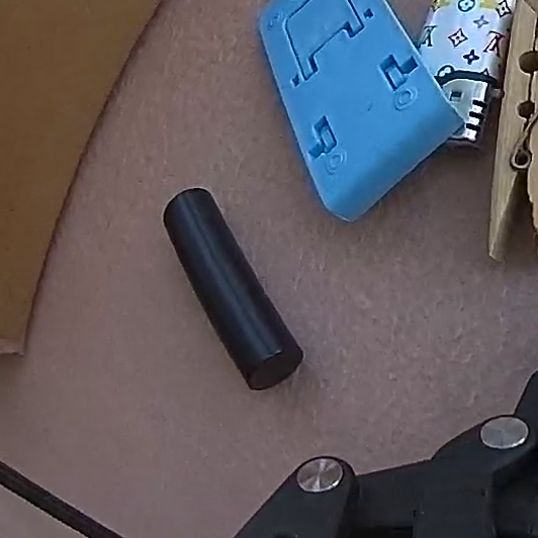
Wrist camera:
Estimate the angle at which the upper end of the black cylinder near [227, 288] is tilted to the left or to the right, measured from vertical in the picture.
28 deg left.
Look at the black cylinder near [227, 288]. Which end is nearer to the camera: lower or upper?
Lower.
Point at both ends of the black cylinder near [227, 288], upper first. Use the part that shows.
[180, 192] and [282, 381]
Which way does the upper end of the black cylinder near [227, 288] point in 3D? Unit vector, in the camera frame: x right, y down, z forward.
(-0.47, -0.75, 0.47)
